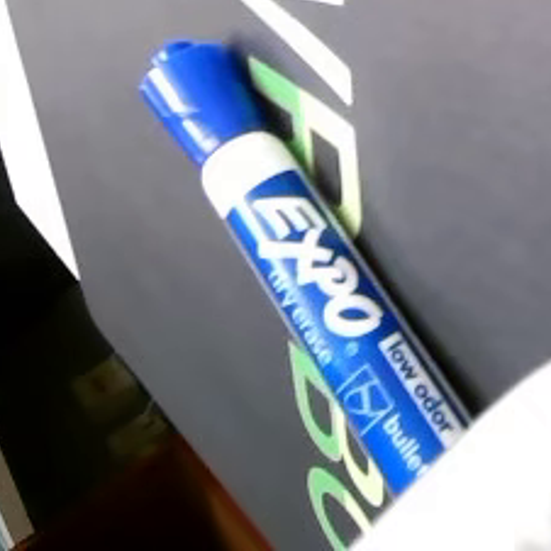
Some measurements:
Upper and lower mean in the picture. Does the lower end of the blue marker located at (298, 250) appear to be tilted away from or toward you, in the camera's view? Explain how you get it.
Ends: lower (433, 464); upper (169, 45)
Axis, upper to lower (right, down, forward): [0.52, 0.81, -0.27]
Result: toward
